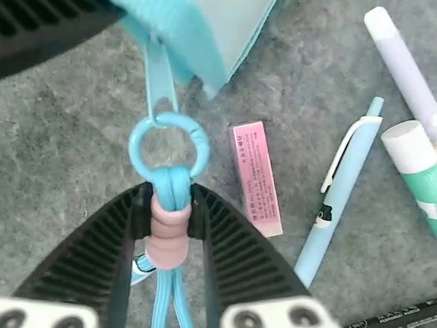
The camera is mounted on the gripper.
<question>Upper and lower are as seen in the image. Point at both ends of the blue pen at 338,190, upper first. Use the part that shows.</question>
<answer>377,96 and 300,283</answer>
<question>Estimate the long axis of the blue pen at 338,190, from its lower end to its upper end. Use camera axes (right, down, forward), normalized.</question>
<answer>(0.38, -0.92, -0.03)</answer>
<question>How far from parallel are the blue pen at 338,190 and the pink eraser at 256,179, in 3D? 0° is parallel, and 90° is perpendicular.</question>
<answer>34°</answer>
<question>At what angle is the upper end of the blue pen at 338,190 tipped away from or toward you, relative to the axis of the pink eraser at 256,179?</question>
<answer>away from me by 13°</answer>
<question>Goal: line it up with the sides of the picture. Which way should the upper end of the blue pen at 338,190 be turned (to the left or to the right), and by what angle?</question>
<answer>turn it to the left by 22°</answer>
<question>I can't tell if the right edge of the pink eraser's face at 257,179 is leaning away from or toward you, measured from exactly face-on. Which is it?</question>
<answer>away from me</answer>
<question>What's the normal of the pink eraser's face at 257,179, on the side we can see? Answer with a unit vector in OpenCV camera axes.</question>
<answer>(0.07, 0.08, -0.99)</answer>
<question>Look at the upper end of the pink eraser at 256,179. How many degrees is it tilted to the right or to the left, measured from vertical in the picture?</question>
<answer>to the left by 11°</answer>
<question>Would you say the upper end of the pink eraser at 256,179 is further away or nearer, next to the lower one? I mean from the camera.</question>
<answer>nearer</answer>
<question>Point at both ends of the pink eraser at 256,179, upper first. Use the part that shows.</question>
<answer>245,123 and 267,237</answer>
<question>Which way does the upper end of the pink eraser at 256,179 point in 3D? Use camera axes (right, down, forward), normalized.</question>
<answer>(-0.19, -0.98, -0.09)</answer>
